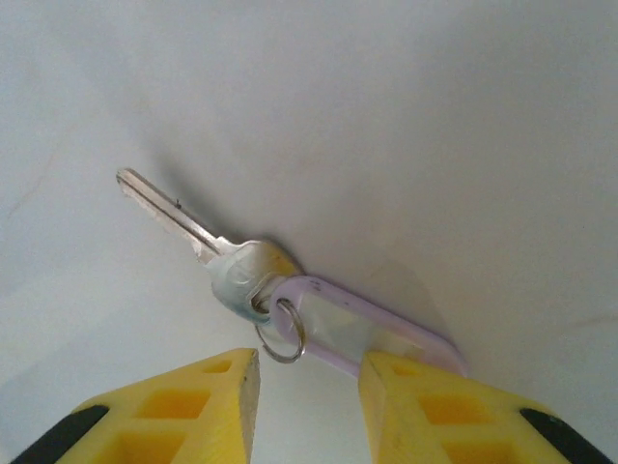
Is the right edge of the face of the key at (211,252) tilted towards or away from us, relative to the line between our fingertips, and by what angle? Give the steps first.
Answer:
Normal (right, down, forward): (-0.33, 0.23, -0.92)
Line between the fingertips: (1.00, 0.01, 0.00)
Result: towards us by 19°
